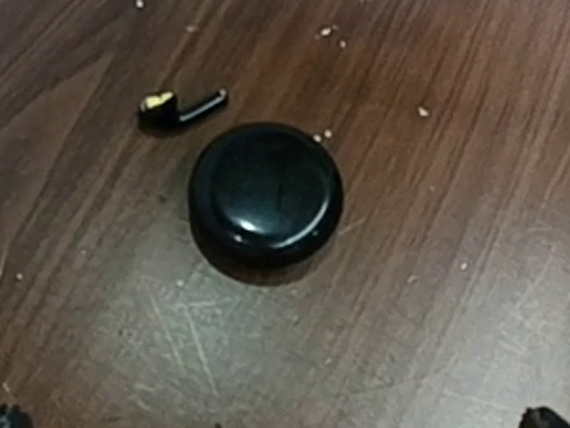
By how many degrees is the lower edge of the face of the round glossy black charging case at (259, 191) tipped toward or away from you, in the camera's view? Toward by 23 degrees
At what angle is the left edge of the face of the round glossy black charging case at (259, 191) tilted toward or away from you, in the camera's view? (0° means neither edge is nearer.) Toward by 5 degrees
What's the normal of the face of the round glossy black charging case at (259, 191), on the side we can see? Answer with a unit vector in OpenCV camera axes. x=0.11, y=-0.36, z=-0.93
